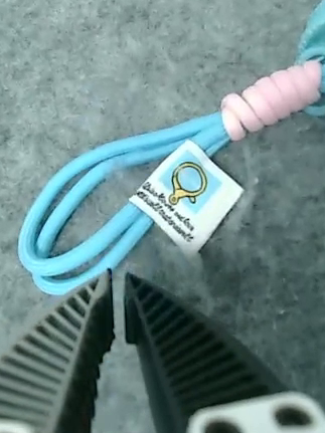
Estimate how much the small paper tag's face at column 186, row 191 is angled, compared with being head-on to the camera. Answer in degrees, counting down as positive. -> -12
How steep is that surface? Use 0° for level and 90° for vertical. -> 14 degrees.
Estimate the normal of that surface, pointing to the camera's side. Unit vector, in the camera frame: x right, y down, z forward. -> [0.02, -0.16, -0.99]
